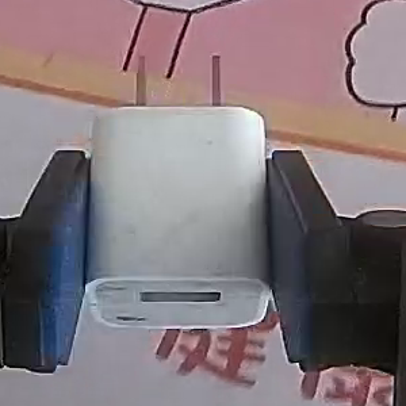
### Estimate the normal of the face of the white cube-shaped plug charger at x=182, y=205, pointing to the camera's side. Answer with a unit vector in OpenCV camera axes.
(0.02, -0.39, -0.92)

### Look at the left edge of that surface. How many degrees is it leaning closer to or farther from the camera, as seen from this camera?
0 degrees.

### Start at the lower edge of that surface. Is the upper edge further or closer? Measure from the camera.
Further.

